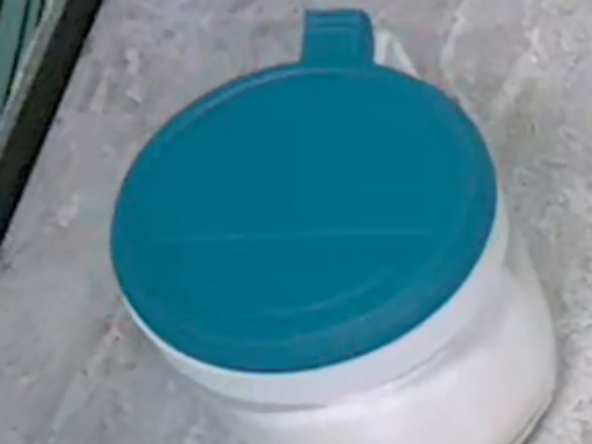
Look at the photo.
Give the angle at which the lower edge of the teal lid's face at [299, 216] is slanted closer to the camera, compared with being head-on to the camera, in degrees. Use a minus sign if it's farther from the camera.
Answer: 36
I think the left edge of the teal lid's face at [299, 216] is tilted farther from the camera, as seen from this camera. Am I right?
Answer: yes
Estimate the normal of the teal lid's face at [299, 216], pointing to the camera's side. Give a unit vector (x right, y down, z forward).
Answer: [-0.34, -0.55, -0.76]
